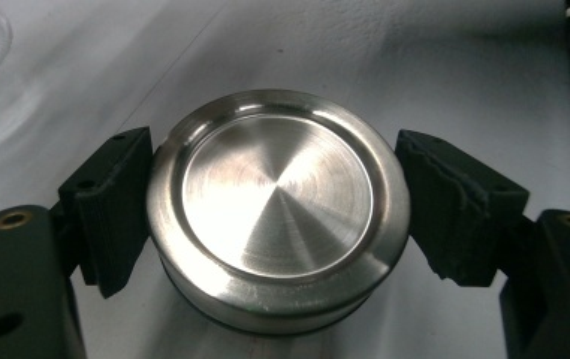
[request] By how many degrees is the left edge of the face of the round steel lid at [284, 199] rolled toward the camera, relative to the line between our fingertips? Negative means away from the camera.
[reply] 1
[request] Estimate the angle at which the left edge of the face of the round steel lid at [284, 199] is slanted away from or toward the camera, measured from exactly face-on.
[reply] toward the camera by 7°
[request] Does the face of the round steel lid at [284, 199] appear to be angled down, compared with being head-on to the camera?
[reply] no
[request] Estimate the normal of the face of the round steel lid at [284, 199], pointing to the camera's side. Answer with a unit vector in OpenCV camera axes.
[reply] x=0.10, y=-0.51, z=-0.85
